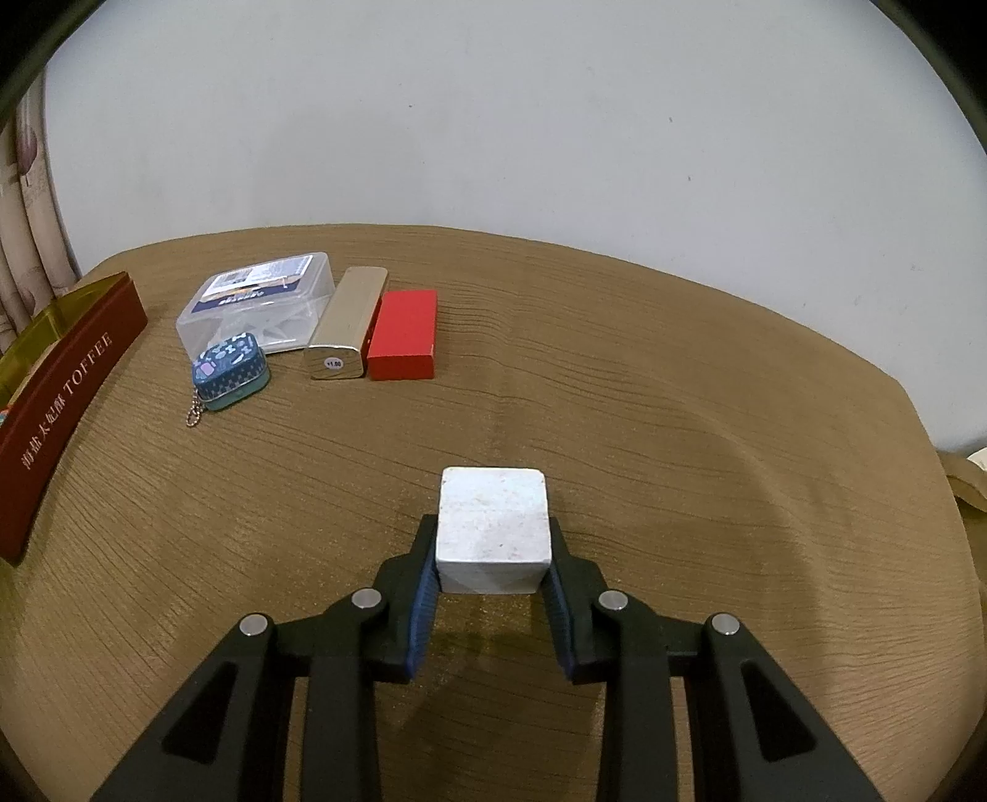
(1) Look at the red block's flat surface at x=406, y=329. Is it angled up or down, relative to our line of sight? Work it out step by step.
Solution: Normal (right, down, forward): x=0.06, y=-0.68, z=-0.73
Result: Up
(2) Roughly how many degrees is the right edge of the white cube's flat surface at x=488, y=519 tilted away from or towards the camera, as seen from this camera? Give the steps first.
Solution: Normal (right, down, forward): x=0.03, y=-0.68, z=-0.73
Result: Away from the camera by 1 degree
